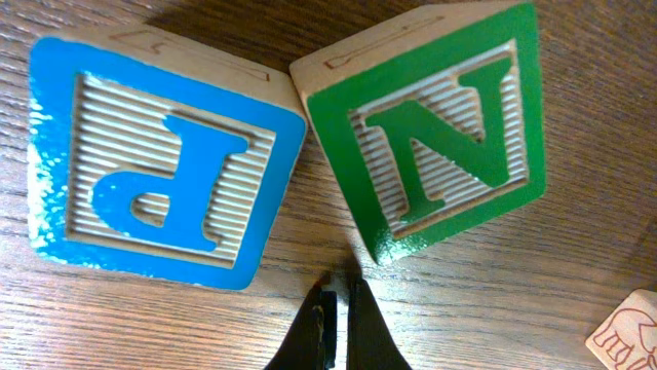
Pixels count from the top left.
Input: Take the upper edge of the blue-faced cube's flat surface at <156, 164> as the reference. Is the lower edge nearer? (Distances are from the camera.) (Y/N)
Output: N
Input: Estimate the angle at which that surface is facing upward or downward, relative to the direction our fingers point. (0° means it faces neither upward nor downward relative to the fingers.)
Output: 1° down
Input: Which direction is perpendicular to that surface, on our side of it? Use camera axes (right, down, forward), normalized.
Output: [0.18, 0.45, -0.87]
